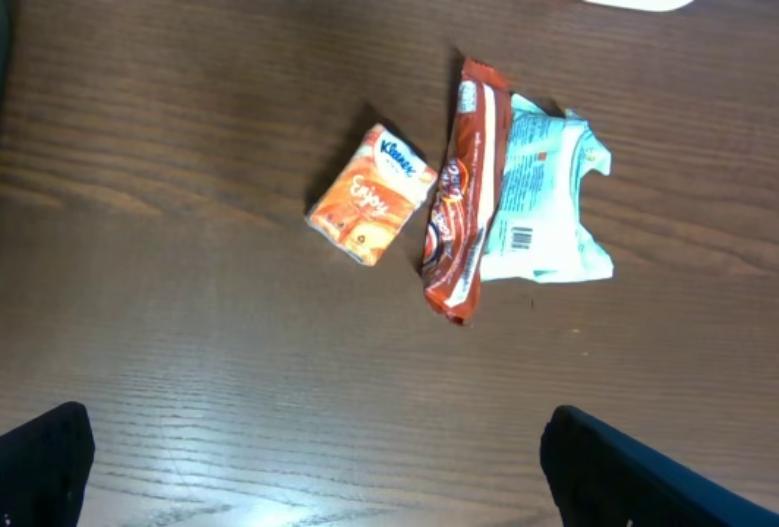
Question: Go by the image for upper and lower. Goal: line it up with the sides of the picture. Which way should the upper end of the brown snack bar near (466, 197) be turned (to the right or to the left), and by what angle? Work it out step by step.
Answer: Ends: upper (493, 61); lower (441, 320)
Result: Turn it left by 11 degrees.

